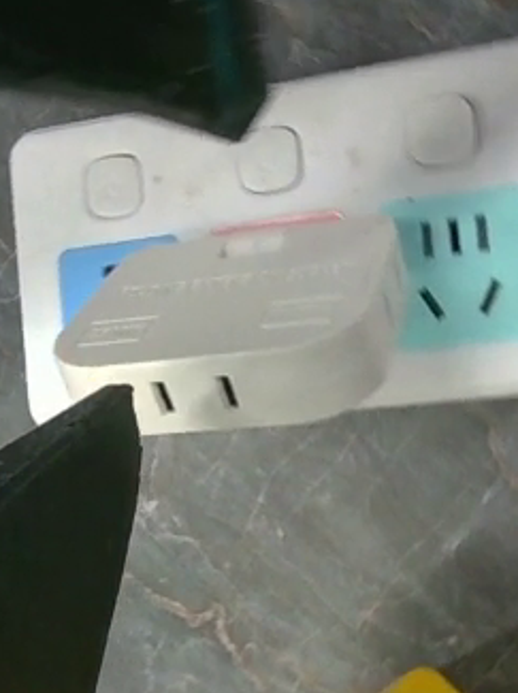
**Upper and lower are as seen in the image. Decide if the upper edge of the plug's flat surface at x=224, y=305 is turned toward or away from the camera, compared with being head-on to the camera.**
Away

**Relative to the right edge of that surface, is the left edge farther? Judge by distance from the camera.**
Yes

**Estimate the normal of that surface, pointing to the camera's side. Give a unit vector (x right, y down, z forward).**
(-0.28, -0.82, -0.49)

